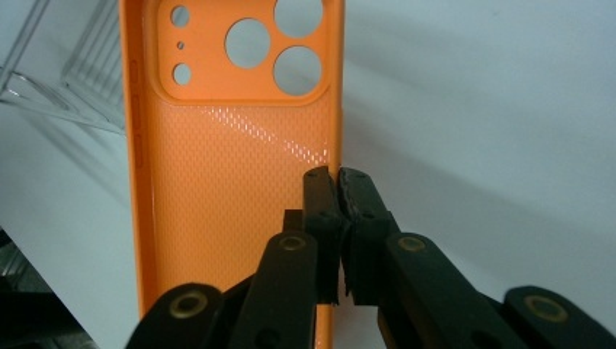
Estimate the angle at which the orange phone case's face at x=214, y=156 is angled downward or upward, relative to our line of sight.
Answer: 7° down
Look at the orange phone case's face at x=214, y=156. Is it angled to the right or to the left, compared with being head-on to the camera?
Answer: left
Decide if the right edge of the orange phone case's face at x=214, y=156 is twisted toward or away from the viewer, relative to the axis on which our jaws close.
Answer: toward
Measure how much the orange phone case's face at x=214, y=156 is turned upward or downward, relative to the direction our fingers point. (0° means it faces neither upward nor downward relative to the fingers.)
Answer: 9° up
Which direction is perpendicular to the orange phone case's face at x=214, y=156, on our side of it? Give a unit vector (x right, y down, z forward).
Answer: x=-0.17, y=0.15, z=-0.97
